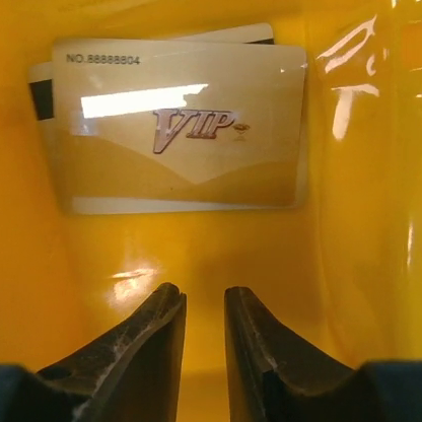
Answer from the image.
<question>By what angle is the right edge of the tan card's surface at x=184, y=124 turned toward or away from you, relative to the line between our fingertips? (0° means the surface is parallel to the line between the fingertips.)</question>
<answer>Toward by 2 deg.</answer>
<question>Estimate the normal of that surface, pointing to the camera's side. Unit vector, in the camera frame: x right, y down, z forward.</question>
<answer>x=-0.03, y=0.19, z=-0.98</answer>
